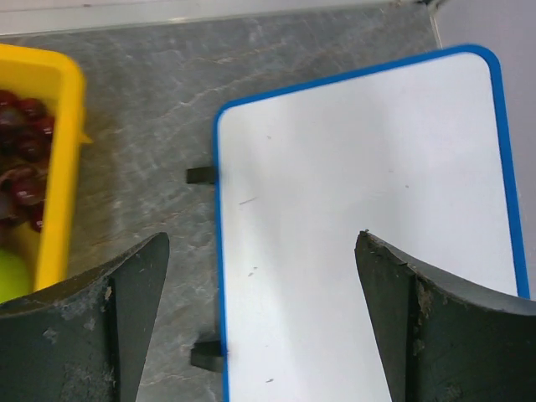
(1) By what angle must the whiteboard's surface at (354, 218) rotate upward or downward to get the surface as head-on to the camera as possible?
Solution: turn it down by 1°
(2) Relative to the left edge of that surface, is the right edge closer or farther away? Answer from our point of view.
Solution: closer
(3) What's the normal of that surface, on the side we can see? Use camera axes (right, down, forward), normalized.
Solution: (-0.41, -0.06, -0.91)
